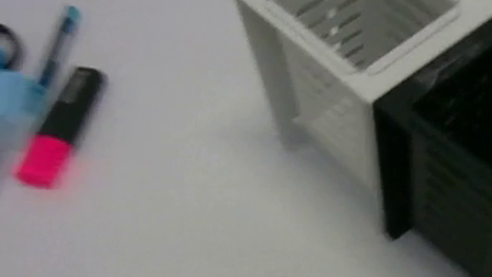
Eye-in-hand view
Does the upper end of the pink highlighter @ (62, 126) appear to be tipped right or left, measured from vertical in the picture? right
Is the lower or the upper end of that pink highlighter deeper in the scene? upper
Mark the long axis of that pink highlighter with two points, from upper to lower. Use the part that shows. (94, 67) and (31, 185)
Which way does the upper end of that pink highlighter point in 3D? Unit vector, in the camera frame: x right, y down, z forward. [0.29, -0.76, 0.59]
